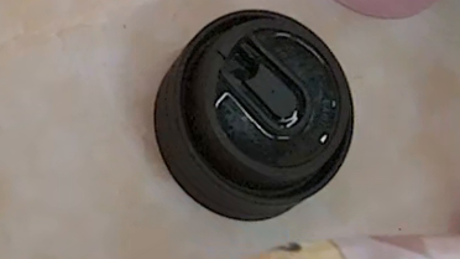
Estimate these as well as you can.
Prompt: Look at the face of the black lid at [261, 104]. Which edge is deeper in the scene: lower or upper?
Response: the upper edge

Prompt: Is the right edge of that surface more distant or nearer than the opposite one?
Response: more distant

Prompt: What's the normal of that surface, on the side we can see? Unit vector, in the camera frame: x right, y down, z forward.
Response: [0.41, -0.26, -0.87]

